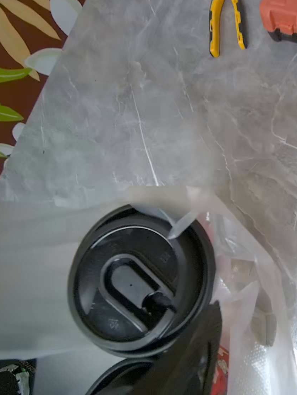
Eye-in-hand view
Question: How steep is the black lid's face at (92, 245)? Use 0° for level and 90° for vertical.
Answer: 8 deg

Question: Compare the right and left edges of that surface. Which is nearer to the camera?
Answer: the right edge

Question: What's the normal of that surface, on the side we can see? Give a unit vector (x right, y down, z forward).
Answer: [-0.61, -0.03, -0.79]

